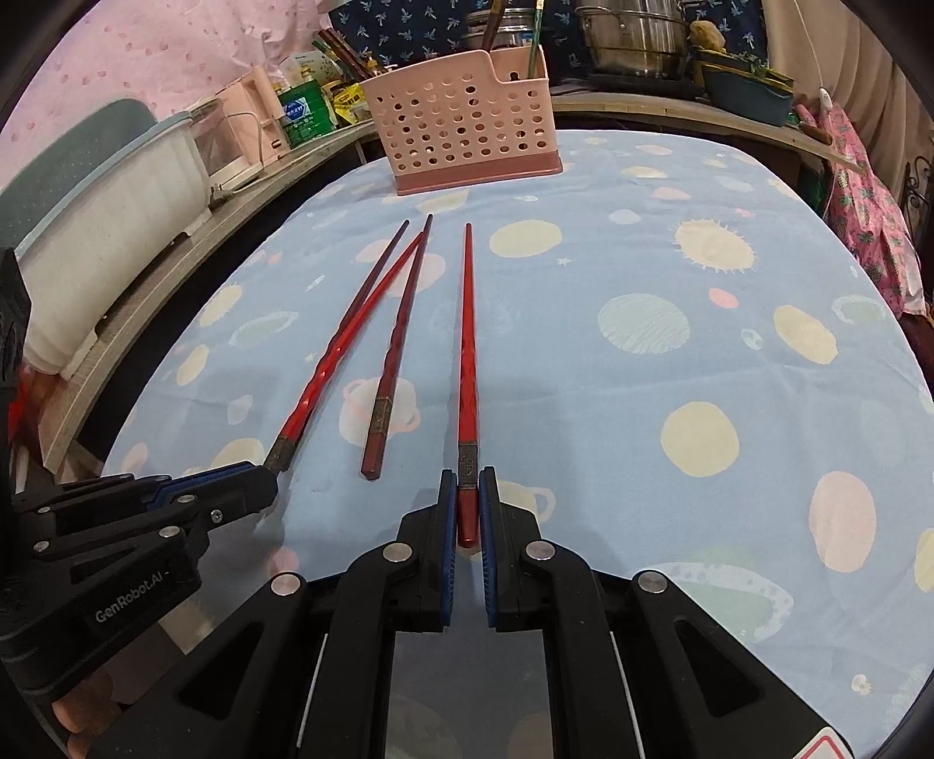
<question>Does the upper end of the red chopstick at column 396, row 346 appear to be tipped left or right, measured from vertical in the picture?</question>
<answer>right</answer>
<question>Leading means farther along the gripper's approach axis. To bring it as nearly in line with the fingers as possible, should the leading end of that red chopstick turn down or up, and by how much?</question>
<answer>turn it 38 deg down</answer>
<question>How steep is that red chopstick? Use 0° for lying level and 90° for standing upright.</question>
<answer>0 deg</answer>
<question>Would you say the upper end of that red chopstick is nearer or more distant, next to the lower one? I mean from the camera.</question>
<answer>more distant</answer>
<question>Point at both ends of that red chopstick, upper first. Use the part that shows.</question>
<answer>column 431, row 214 and column 368, row 479</answer>
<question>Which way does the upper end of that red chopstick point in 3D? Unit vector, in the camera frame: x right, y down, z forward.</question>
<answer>x=0.04, y=-0.77, z=0.63</answer>
